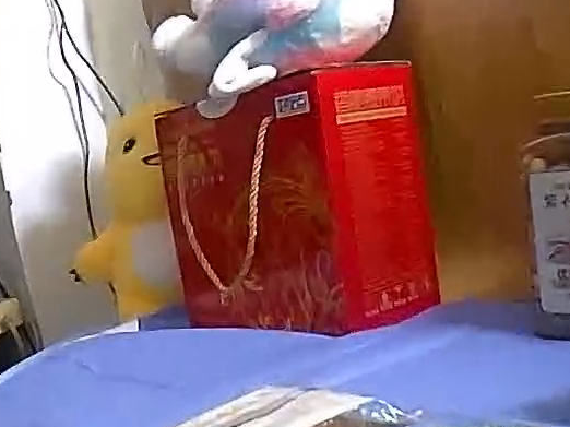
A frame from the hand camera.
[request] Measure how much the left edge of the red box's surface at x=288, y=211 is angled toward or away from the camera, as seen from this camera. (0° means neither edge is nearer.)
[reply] away by 47°
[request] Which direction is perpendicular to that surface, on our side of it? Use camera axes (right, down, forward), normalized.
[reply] [-0.72, 0.16, -0.67]
